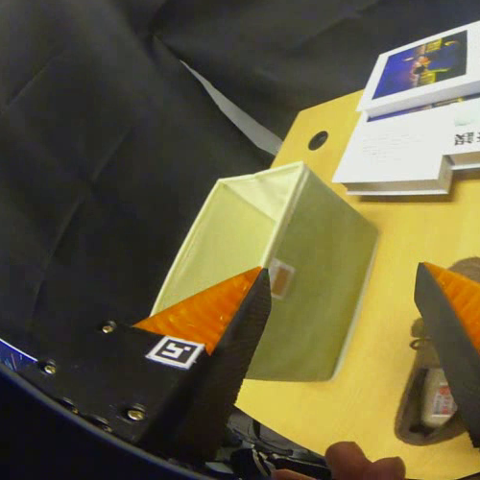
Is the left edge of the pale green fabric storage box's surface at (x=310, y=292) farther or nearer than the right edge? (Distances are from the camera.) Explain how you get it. Normal (right, down, forward): [0.56, 0.05, -0.83]
Result: nearer
